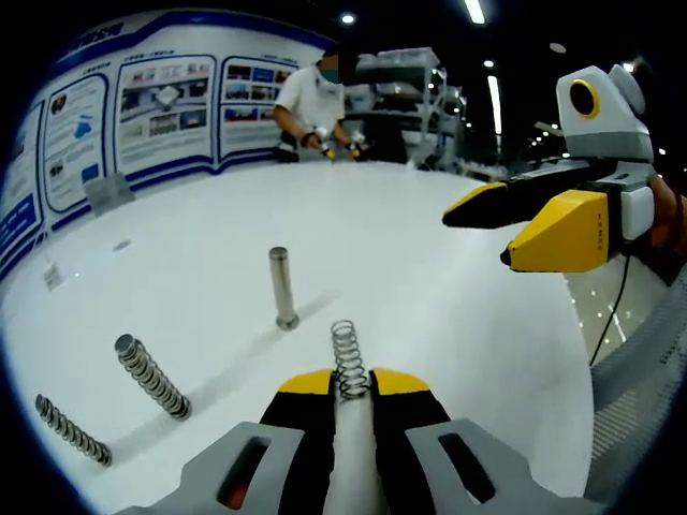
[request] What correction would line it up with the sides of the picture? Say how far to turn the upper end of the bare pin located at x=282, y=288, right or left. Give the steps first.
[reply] Ends: upper x=276, y=246; lower x=288, y=329
Result: turn it 8 degrees right
